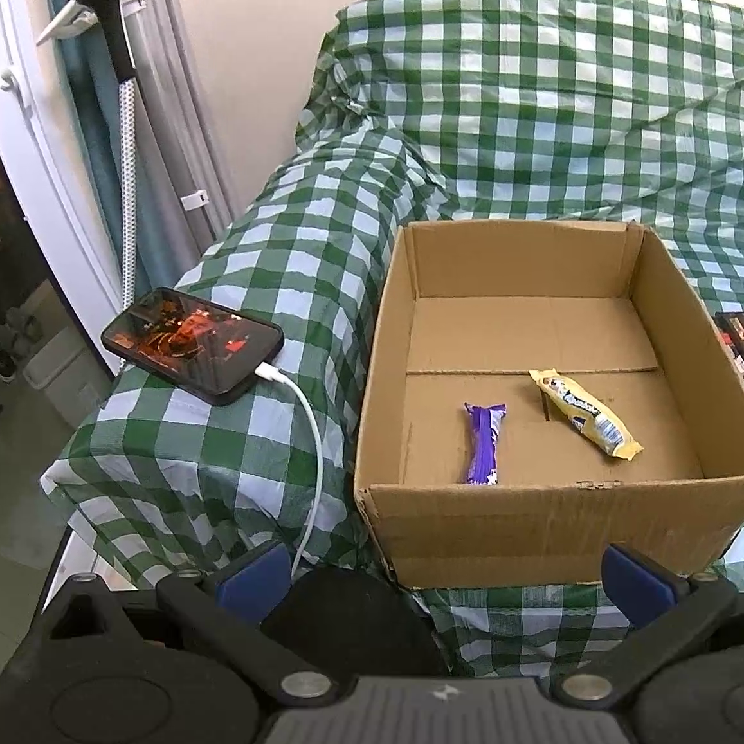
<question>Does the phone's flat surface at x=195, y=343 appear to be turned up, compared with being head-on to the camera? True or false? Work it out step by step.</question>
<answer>Normal (right, down, forward): [-0.03, -0.71, -0.71]
Result: true</answer>
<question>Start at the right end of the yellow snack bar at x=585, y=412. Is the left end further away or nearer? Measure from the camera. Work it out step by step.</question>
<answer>Ends: left x=534, y=366; right x=634, y=459
Axis, right to left (right, down, forward): [-0.50, -0.59, 0.63]
Result: further away</answer>
